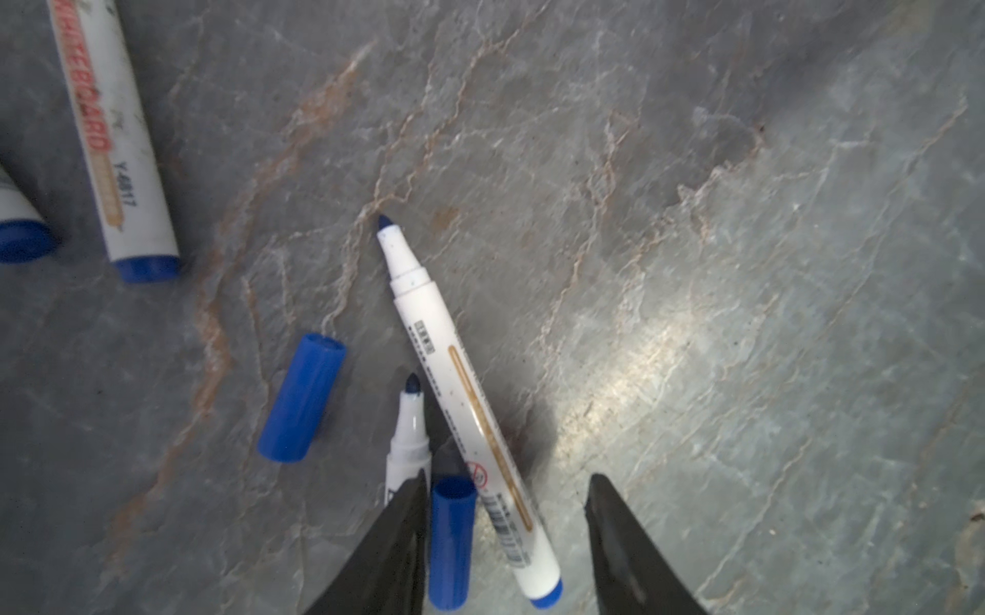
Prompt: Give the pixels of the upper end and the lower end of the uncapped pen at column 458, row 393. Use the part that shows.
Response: column 379, row 216 and column 553, row 605

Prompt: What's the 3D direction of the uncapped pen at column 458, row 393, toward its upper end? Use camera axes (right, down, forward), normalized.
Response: x=-0.42, y=-0.91, z=-0.07

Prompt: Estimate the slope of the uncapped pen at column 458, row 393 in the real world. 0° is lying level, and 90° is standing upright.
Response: 1 degree

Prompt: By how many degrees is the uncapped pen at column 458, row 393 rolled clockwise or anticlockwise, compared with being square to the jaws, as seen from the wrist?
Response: anticlockwise by 26 degrees

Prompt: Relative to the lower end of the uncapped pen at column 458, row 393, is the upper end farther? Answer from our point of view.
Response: no

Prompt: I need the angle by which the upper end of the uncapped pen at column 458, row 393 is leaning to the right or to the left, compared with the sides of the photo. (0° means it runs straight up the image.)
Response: to the left by 24 degrees

